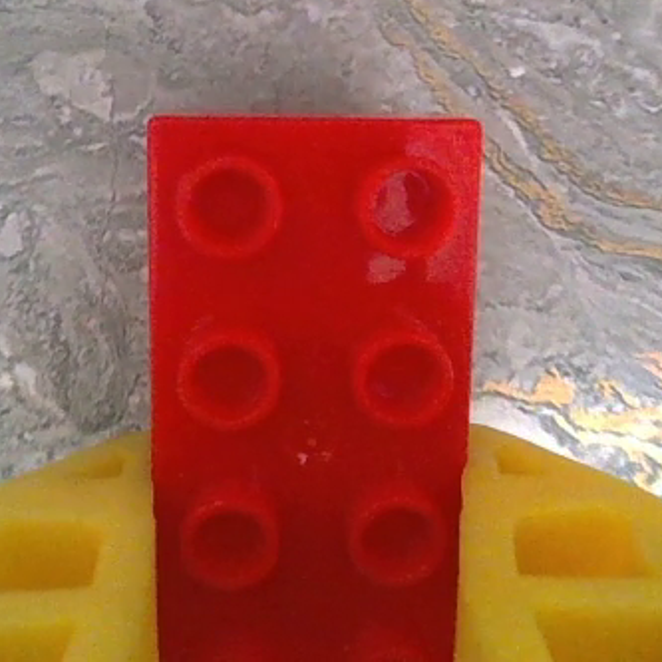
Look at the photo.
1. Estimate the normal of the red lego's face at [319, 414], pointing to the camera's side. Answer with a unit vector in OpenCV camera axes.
(0.08, 0.29, -0.95)
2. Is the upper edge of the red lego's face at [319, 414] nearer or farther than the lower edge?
Nearer.
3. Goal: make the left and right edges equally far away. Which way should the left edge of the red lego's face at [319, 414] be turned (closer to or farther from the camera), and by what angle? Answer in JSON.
{"turn": "farther", "degrees": 4}
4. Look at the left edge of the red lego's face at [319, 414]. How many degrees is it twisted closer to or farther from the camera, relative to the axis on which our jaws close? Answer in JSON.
{"direction": "closer", "degrees": 2}
